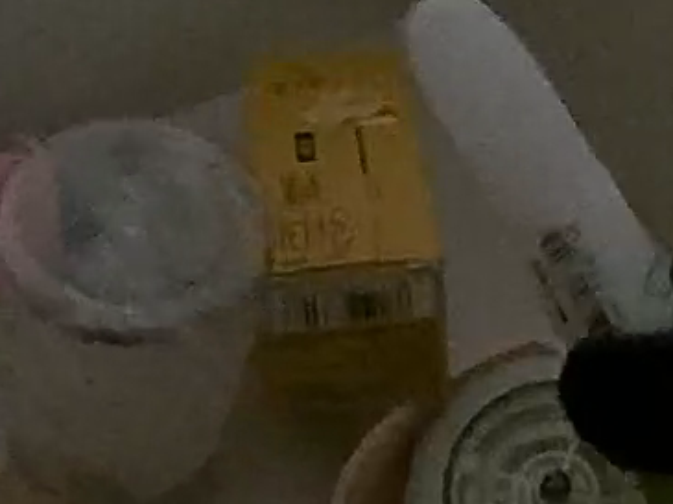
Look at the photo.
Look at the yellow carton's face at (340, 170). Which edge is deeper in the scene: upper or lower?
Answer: Upper
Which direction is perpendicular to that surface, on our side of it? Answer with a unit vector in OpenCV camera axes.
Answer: (-0.03, -0.76, -0.65)
